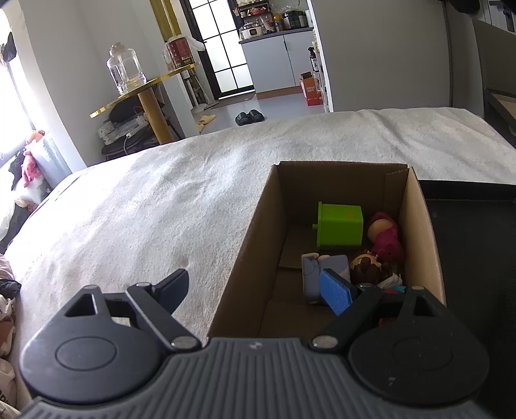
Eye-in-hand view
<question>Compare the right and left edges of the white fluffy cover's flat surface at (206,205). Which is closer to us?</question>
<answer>The right edge</answer>
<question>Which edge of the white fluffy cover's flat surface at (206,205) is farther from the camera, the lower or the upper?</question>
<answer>The upper edge</answer>
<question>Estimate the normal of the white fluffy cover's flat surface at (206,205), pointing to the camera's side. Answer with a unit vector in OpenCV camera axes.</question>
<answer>[-0.25, -0.76, -0.60]</answer>
